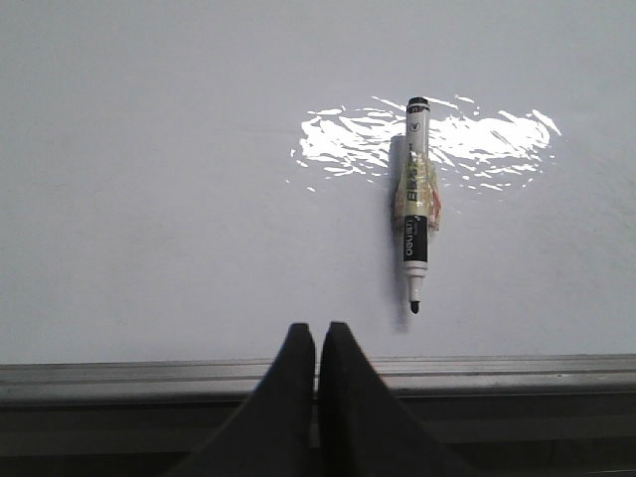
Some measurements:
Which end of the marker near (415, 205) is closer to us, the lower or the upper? Lower.
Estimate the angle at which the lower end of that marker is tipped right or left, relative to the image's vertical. 1 degree left.
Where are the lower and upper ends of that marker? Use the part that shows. (414, 312) and (418, 97)
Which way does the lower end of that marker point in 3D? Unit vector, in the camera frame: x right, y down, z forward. [-0.07, 0.97, -0.25]
